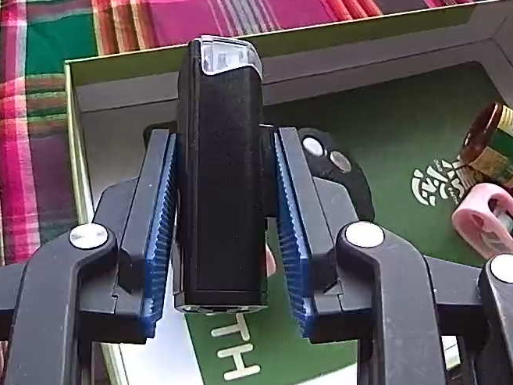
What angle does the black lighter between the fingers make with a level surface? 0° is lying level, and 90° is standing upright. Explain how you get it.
Ends: upper (221, 36); lower (221, 312)
Axis, lower to upper (right, down, forward): [-0.03, -0.97, 0.25]
Up: [0.16, -0.41, -0.90]
Result: 10 deg

